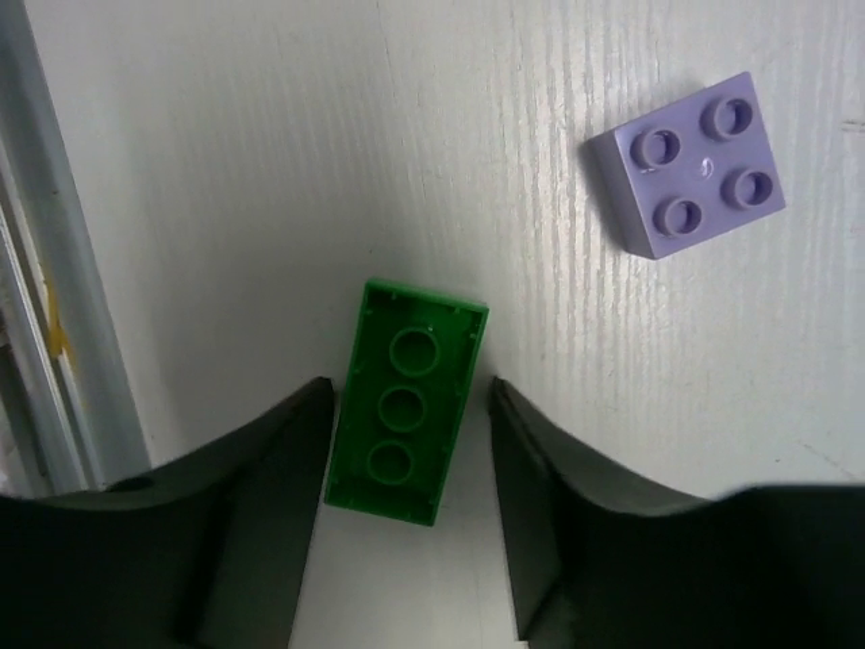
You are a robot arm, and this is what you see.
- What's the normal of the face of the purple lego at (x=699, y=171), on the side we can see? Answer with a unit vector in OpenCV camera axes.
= (-0.03, 0.21, -0.98)
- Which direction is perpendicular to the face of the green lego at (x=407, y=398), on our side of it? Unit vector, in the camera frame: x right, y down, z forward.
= (-0.02, 0.22, -0.98)
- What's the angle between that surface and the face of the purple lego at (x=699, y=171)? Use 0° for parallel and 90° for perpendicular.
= 1°
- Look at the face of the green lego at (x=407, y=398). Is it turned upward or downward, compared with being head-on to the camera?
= down
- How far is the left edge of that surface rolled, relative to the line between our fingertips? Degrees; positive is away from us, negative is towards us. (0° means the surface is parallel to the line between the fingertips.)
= 1
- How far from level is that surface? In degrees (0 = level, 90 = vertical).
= 1°
